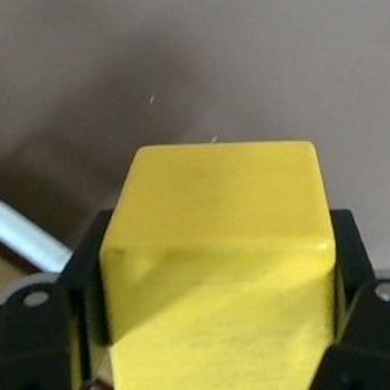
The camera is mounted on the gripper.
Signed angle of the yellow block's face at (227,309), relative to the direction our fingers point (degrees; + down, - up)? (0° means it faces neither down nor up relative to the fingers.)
7
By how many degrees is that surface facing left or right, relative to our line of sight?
4° left
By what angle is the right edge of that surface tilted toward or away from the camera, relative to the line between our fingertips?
1° toward
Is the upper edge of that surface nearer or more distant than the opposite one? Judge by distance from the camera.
nearer
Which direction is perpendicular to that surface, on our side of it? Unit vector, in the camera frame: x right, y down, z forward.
[-0.10, 0.50, -0.86]
